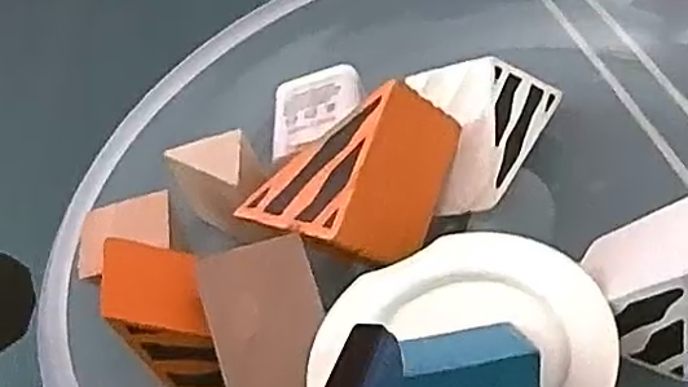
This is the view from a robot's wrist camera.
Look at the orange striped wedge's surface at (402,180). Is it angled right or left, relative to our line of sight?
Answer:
Right.
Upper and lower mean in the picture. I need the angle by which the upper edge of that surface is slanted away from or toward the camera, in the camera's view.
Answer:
Toward by 5°.
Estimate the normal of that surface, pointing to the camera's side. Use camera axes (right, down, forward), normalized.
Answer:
[0.53, 0.09, -0.84]
